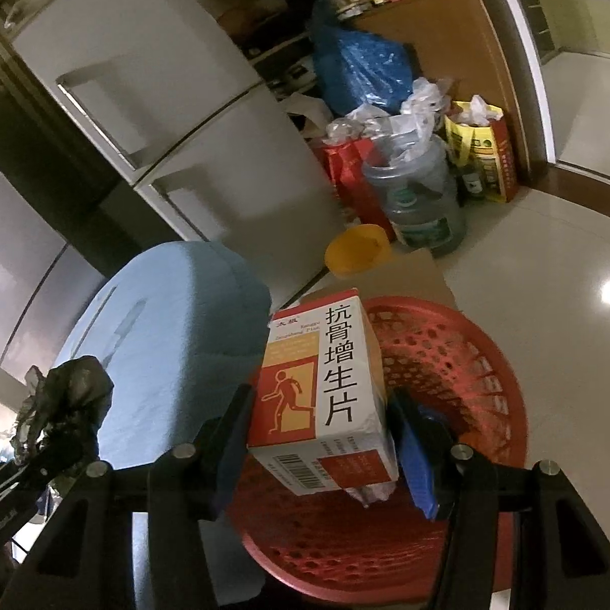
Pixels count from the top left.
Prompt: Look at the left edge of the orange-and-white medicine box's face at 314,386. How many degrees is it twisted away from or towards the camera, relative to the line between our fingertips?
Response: Away from the camera by 20°

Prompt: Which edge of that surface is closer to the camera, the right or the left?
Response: The right edge

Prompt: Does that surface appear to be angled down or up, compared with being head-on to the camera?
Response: Up

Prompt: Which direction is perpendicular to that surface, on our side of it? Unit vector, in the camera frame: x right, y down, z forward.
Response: (-0.36, -0.76, -0.53)

